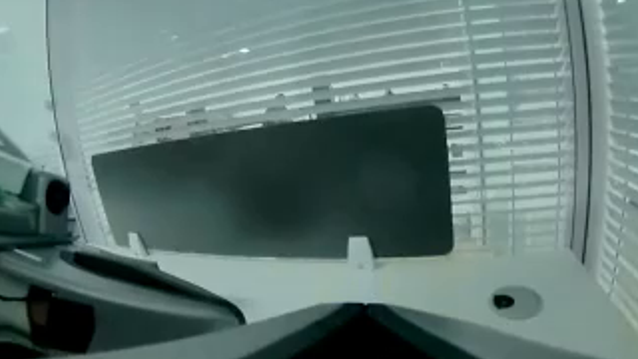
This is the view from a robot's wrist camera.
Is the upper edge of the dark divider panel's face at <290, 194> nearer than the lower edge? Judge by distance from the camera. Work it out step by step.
Normal (right, down, forward): (-0.33, 0.29, -0.90)
Result: Yes
